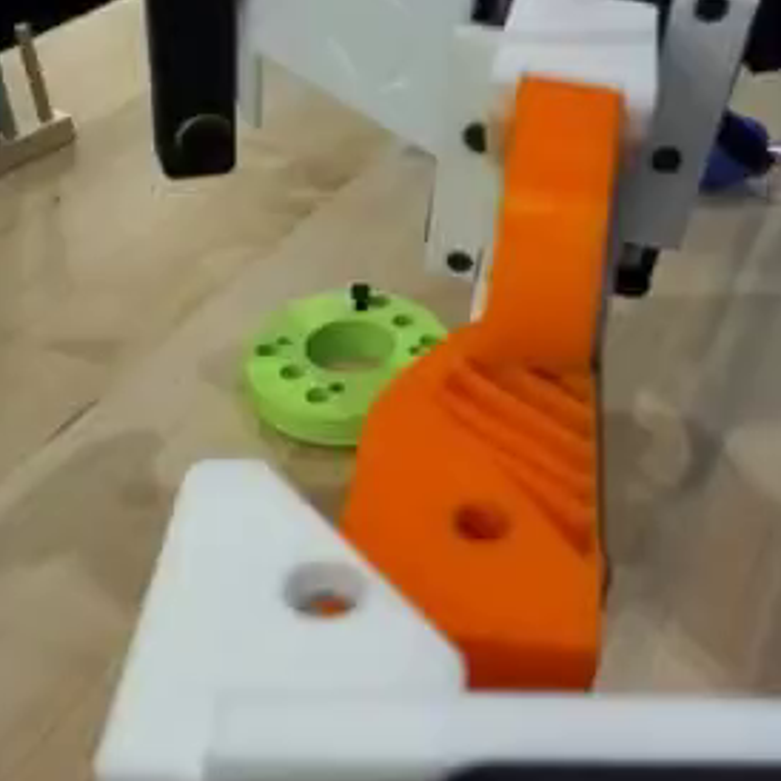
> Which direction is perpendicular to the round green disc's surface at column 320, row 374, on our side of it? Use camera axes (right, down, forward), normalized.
x=-0.03, y=-0.76, z=-0.65
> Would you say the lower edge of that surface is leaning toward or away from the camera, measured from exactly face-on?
toward
